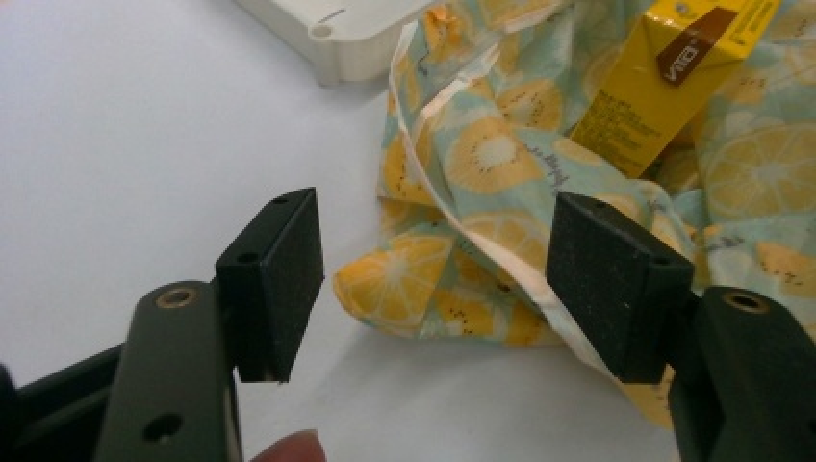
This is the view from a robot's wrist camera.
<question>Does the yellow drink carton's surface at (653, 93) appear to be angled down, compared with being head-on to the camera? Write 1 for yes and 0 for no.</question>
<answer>1</answer>
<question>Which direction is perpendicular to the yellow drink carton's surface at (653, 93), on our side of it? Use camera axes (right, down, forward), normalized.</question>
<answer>(-0.62, 0.64, -0.46)</answer>
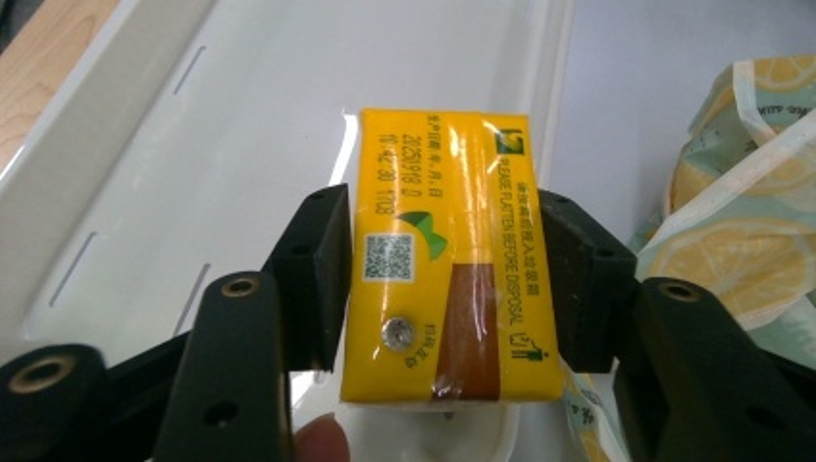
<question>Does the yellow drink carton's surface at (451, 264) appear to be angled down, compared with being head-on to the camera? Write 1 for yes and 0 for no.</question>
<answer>0</answer>
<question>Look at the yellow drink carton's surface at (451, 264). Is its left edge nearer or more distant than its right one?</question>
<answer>Nearer.</answer>
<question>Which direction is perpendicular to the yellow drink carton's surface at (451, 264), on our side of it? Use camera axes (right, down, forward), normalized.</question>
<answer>(0.07, -0.36, -0.93)</answer>
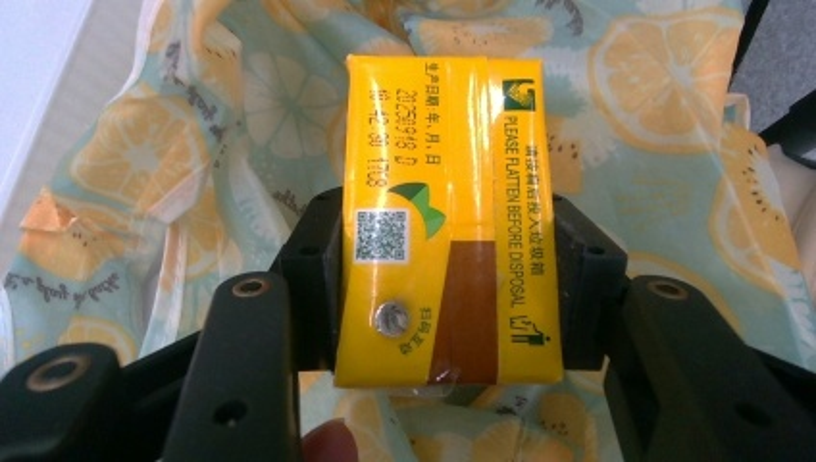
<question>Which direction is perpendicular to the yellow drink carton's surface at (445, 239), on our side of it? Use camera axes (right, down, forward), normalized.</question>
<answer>(0.02, -0.22, -0.97)</answer>
